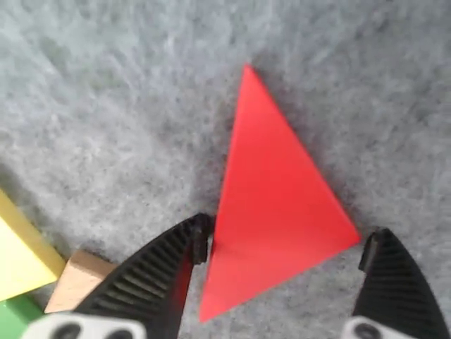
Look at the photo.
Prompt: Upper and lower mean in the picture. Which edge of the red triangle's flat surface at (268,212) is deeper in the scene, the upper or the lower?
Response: Lower

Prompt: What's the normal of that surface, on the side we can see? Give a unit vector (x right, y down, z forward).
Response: [-0.06, 0.45, -0.89]

